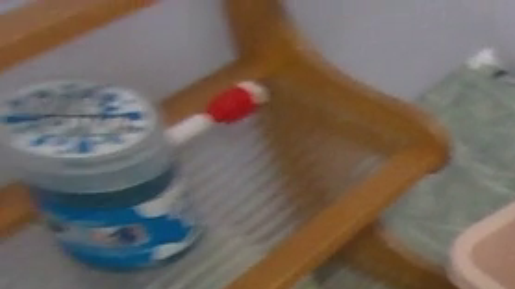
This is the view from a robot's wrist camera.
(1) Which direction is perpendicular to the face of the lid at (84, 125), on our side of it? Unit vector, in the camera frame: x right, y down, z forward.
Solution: (-0.13, -0.77, -0.62)
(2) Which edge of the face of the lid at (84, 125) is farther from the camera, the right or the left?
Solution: The left edge
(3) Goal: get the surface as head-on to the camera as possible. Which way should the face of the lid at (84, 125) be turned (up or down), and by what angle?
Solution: Turn it down by 52°
